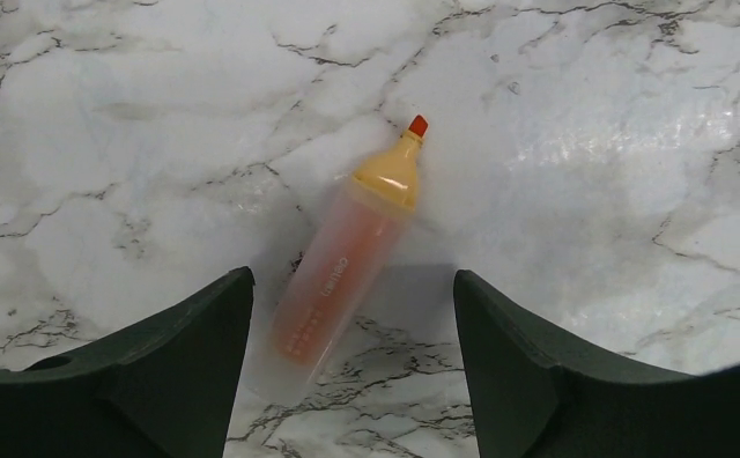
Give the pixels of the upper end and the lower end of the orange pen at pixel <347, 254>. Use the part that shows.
<423, 117> and <267, 397>
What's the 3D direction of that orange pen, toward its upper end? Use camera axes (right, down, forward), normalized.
[0.48, -0.86, -0.18]
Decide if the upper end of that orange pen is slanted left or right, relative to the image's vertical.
Right.
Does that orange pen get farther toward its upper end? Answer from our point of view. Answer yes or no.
No.
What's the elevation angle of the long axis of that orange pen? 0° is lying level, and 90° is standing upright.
0 degrees.
